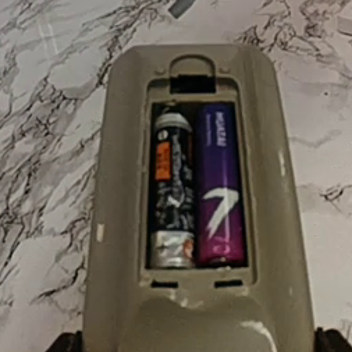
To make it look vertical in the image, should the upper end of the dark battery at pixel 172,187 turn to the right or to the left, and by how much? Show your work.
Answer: Ends: upper 174,106; lower 171,268
Result: Turn it left by 1 degree.
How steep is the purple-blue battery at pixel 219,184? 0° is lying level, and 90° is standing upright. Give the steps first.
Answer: Ends: upper 216,103; lower 222,265
Axis, lower to upper (right, down, forward): [0.02, -0.85, 0.52]
Up: [-0.13, -0.71, -0.69]
Result: 14 degrees.
